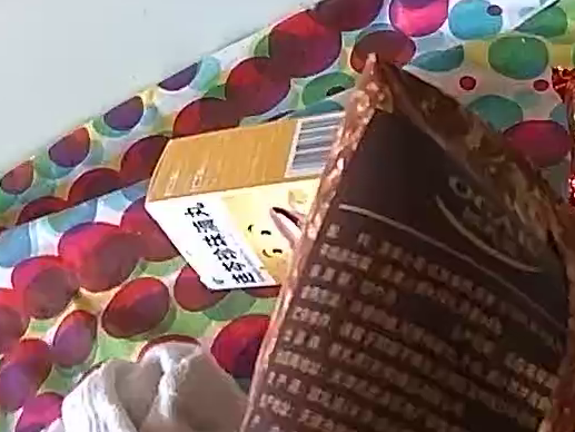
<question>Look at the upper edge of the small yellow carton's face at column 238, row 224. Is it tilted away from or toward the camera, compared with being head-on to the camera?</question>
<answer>Toward the camera.</answer>
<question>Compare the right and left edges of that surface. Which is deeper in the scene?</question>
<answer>The left edge.</answer>
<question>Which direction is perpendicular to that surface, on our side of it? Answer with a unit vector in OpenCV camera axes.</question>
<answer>x=-0.16, y=0.76, z=-0.63</answer>
